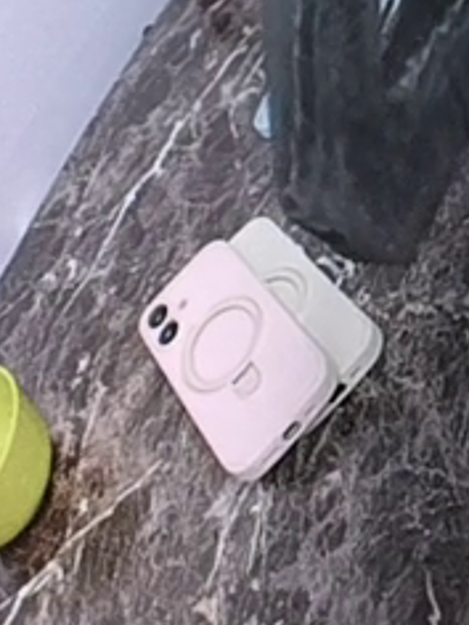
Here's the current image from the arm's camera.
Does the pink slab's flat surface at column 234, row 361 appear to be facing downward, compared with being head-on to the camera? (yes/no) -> no
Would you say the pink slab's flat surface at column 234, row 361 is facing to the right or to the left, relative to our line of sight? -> left
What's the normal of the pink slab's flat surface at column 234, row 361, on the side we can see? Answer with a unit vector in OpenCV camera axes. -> x=-0.61, y=-0.53, z=-0.59
